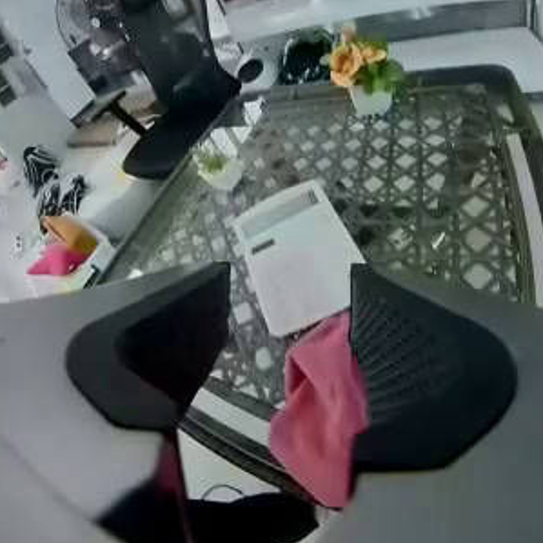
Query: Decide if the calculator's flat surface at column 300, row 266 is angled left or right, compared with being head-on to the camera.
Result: Left.
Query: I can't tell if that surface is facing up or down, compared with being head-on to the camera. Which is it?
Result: Up.
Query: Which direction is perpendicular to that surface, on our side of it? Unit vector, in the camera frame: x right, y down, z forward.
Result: x=-0.34, y=-0.26, z=-0.90
